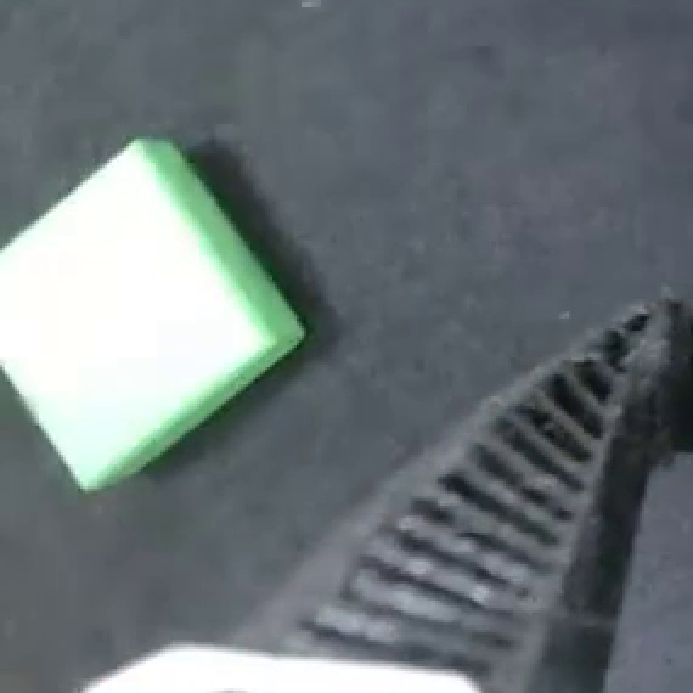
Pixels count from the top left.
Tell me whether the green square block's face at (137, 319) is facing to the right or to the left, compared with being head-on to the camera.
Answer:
To the left.
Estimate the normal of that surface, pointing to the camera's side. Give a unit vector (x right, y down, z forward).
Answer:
x=-0.48, y=0.10, z=-0.87
